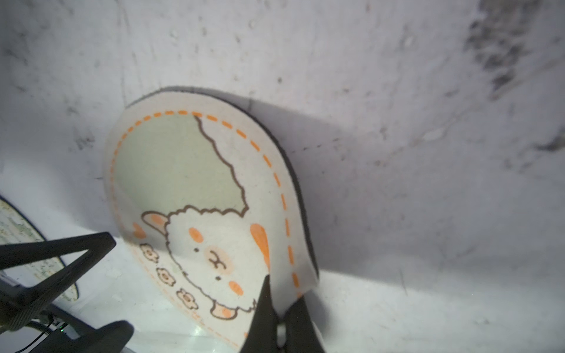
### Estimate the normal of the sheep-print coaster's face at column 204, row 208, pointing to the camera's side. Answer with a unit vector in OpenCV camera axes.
x=-0.35, y=0.41, z=-0.84

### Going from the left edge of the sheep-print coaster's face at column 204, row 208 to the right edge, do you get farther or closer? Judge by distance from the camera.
closer

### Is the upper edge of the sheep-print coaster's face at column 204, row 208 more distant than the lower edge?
no

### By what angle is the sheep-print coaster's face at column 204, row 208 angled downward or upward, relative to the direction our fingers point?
1° upward

